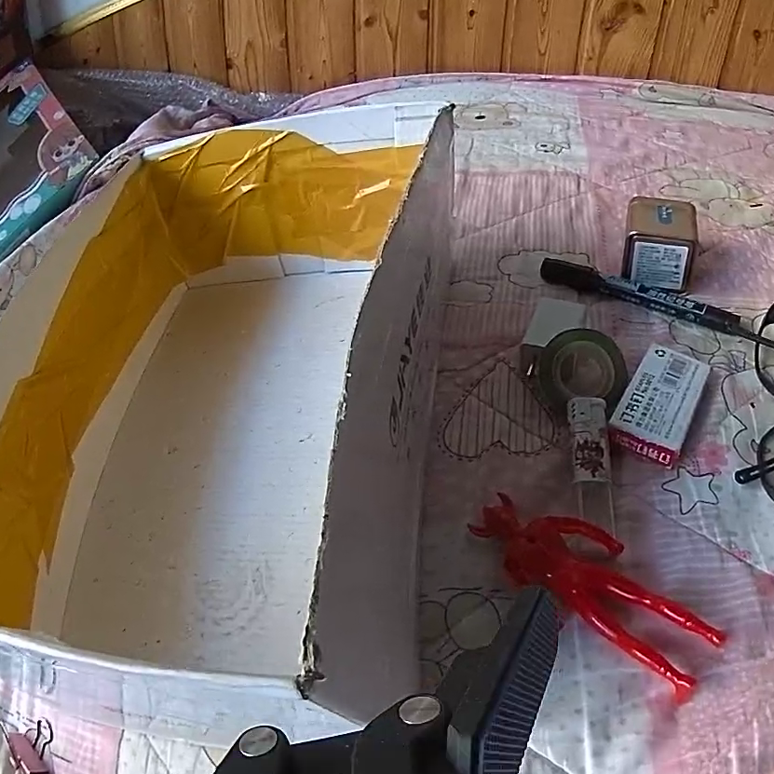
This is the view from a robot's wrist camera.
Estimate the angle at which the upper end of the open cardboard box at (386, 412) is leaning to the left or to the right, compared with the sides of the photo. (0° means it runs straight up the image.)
right by 7°
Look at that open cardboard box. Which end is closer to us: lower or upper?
lower
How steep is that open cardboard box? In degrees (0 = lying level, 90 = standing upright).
7°
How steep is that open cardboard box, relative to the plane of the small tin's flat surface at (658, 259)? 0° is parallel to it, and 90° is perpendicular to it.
77°
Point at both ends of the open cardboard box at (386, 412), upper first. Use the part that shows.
(455, 109) and (375, 723)
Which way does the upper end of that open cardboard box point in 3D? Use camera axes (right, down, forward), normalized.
[0.12, -0.82, 0.56]
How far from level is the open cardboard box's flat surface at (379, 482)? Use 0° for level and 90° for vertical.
89°
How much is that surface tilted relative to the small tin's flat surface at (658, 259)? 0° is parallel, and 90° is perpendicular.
81°
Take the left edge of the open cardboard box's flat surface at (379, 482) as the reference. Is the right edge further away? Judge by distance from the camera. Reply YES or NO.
YES
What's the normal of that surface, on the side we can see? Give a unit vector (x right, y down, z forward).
[0.97, -0.02, -0.23]
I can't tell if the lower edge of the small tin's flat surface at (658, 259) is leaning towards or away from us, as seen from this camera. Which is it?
away
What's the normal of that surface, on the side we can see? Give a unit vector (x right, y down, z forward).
[-0.30, 0.71, -0.64]
